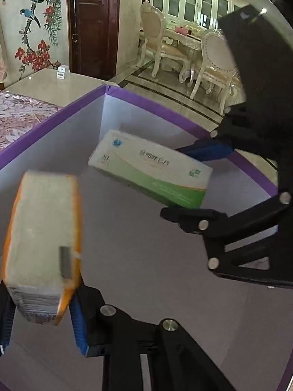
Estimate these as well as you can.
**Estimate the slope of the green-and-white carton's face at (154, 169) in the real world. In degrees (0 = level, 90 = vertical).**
21°

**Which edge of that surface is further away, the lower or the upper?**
the upper edge

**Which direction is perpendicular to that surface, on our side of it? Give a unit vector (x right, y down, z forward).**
[0.03, -0.44, -0.90]

